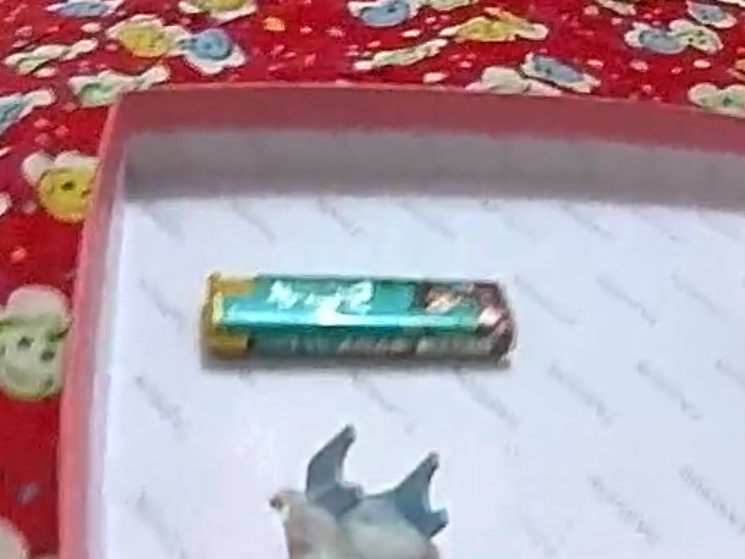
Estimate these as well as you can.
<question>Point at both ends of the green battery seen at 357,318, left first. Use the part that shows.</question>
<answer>200,319 and 514,319</answer>
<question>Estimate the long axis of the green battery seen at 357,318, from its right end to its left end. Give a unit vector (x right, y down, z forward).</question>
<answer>x=-0.98, y=-0.01, z=-0.18</answer>
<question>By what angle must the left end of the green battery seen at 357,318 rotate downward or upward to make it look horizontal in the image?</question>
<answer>0°</answer>
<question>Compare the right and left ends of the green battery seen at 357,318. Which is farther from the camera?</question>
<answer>the right end</answer>
